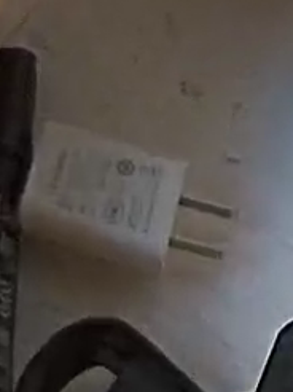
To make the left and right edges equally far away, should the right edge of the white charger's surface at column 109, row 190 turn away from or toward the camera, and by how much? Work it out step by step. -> Normal (right, down, forward): x=0.04, y=-0.34, z=-0.94
Result: 0 deg
